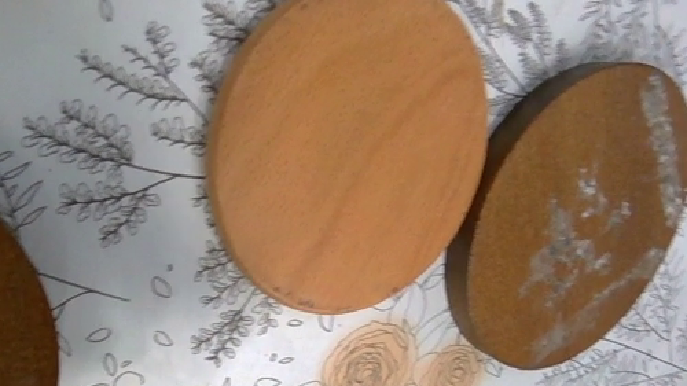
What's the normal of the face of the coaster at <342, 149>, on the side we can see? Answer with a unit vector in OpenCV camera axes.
x=0.55, y=0.20, z=-0.81
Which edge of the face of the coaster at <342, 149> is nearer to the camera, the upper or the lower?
The upper edge.
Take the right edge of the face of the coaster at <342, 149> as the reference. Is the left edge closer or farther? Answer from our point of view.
Closer.
